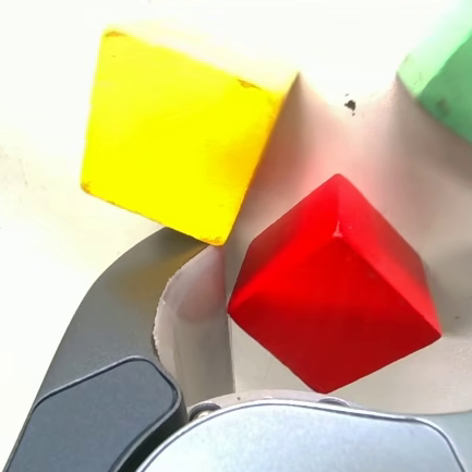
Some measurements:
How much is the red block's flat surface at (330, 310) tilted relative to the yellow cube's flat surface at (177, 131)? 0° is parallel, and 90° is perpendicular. 1 degree
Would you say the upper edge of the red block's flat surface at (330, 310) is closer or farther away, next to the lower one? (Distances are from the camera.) closer
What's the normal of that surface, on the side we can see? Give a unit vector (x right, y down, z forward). (-0.19, 0.45, -0.87)
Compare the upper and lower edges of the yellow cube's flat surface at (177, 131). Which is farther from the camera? lower
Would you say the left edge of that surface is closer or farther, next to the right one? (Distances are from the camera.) farther
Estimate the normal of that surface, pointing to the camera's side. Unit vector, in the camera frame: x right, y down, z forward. (-0.18, 0.45, -0.88)
